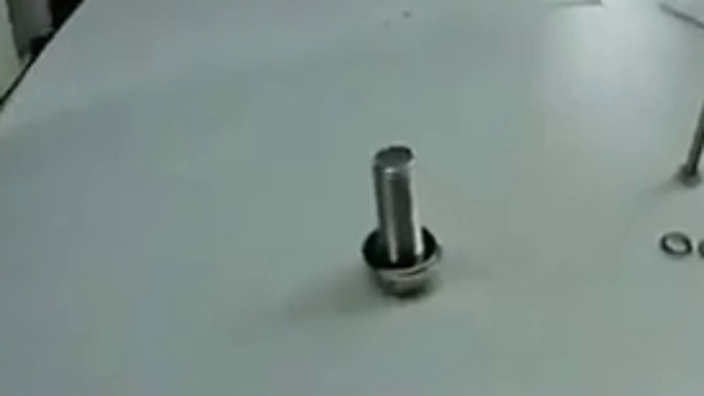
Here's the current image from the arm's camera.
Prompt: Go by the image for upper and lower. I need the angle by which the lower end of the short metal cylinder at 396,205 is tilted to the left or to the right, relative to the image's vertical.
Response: to the right by 6 degrees

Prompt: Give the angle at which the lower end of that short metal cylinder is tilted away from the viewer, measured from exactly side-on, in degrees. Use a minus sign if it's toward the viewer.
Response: 34

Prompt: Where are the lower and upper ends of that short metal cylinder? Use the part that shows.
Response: 403,264 and 390,145

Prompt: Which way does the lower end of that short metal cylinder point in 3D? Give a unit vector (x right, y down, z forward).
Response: [0.13, 0.83, 0.54]

